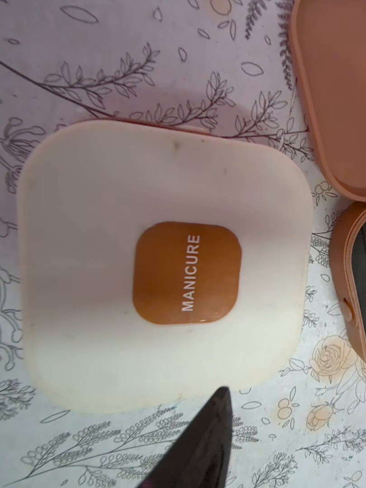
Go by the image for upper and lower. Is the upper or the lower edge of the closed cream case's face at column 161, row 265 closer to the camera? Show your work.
Normal (right, down, forward): (0.01, 0.23, -0.97)
Result: The upper edge
